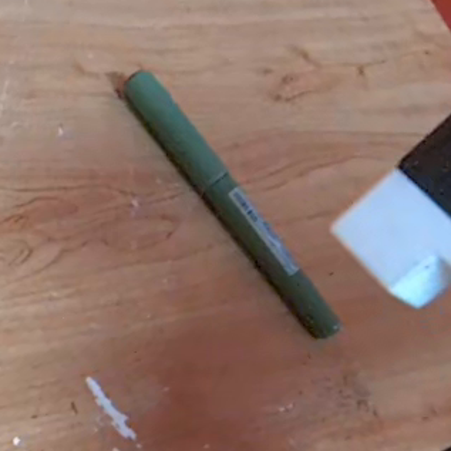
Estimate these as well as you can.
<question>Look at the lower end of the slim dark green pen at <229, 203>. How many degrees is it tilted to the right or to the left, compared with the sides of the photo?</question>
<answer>To the right by 38°</answer>
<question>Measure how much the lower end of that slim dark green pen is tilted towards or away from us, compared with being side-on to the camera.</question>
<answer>Towards us by 1°</answer>
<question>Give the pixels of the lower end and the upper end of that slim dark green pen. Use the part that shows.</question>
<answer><332, 335> and <129, 76></answer>
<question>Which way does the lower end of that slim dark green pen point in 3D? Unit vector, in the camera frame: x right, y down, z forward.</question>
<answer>x=0.61, y=0.80, z=0.00</answer>
